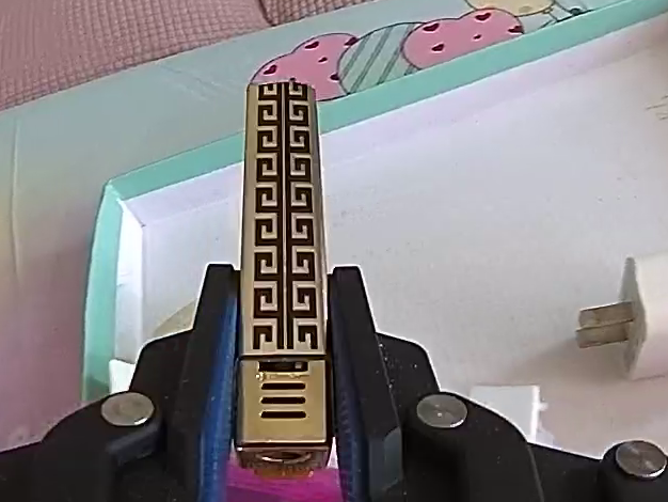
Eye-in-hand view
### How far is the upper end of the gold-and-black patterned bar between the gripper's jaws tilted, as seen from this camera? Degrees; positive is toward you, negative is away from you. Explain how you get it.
Ends: upper (281,73); lower (287,477)
Axis, lower to upper (right, down, forward): x=-0.06, y=-0.86, z=0.50
Result: -31

